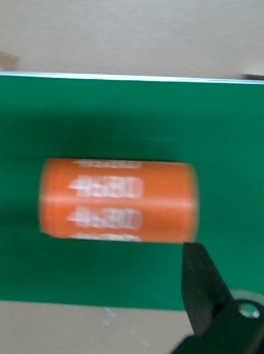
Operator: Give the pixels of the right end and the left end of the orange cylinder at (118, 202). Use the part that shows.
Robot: (198, 203) and (39, 200)
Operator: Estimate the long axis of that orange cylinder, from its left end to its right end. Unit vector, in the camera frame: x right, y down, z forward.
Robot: (1.00, 0.01, 0.05)
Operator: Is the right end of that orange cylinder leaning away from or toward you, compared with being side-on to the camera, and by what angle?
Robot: away from me by 1 degree
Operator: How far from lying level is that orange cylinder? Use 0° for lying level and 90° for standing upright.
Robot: 0 degrees
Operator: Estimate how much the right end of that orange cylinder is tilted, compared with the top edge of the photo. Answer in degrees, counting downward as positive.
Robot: 1
